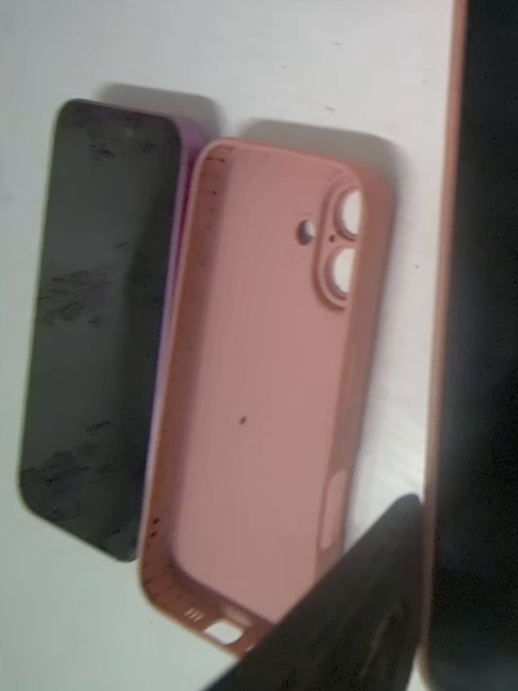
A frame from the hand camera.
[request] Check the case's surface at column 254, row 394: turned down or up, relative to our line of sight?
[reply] Down.
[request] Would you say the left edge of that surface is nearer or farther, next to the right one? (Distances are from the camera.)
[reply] Farther.
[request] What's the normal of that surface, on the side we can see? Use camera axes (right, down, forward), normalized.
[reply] (-0.76, 0.14, -0.63)
